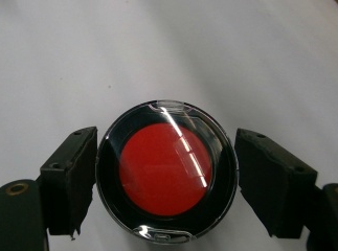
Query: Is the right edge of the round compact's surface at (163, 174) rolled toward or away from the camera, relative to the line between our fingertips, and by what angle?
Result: toward by 2°
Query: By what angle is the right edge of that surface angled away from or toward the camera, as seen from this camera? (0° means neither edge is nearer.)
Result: away by 4°
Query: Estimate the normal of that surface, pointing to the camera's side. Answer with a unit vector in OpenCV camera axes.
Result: (0.09, -0.27, -0.96)
